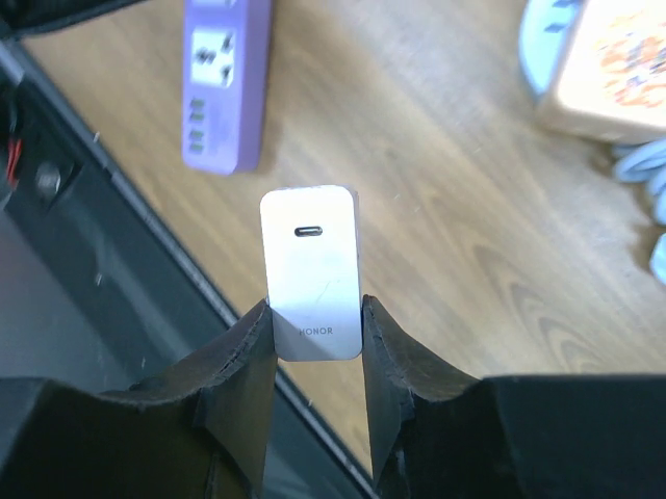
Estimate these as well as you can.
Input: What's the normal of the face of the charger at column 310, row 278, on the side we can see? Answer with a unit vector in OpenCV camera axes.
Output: [-0.06, 0.17, -0.98]
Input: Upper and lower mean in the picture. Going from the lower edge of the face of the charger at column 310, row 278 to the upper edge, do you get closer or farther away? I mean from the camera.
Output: closer
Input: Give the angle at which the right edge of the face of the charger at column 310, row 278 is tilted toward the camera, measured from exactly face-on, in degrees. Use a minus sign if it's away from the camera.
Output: 7
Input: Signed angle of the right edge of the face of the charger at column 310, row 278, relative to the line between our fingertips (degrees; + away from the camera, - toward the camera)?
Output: -3
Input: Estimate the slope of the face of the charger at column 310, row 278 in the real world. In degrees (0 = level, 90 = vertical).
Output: 16°
